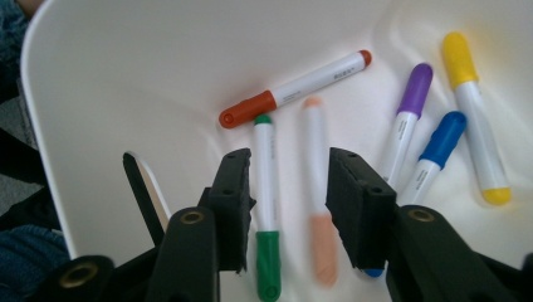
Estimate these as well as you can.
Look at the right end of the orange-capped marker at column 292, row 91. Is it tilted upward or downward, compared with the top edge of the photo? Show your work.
Ends: right column 370, row 55; left column 220, row 123
Result: up
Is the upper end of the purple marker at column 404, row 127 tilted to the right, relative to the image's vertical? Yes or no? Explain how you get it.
Ends: upper column 425, row 63; lower column 383, row 185
Result: yes
